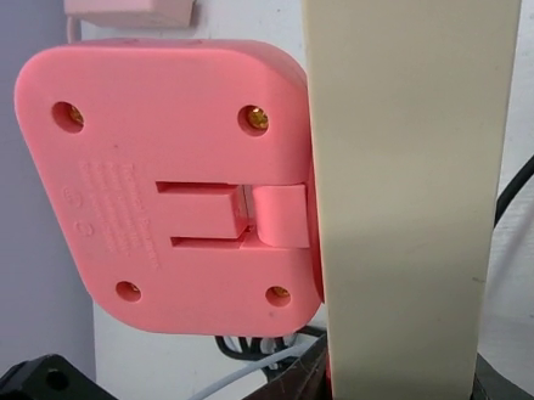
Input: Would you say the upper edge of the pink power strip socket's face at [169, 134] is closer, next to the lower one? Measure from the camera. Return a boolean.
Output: true
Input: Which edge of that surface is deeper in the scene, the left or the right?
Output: the left edge
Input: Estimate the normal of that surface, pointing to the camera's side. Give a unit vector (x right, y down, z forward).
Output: (-0.27, 0.37, -0.89)
